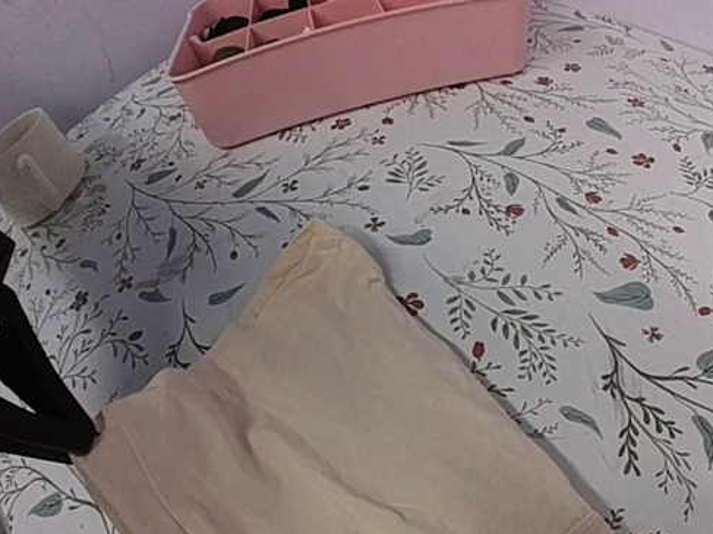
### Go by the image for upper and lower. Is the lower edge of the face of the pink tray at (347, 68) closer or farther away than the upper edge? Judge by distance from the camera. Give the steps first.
Normal (right, down, forward): (0.18, 0.79, -0.58)
Result: Farther away

